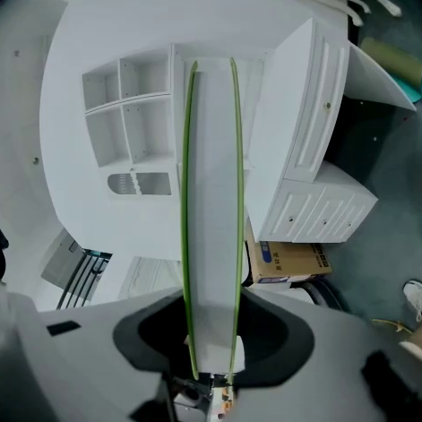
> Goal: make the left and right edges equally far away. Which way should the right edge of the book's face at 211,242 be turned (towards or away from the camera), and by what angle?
turn it towards the camera by 1 degree
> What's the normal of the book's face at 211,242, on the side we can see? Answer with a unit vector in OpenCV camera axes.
(0.02, -0.06, -1.00)
